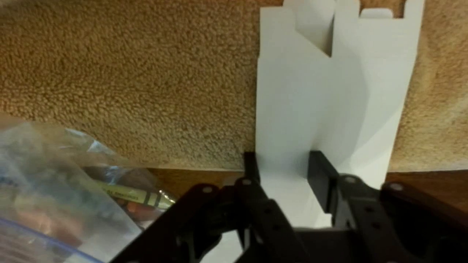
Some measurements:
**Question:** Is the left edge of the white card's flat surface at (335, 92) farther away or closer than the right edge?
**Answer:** Closer.

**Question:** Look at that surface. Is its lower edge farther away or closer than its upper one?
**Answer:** Farther away.

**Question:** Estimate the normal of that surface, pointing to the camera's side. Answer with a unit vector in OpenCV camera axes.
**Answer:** [0.13, 0.35, -0.93]

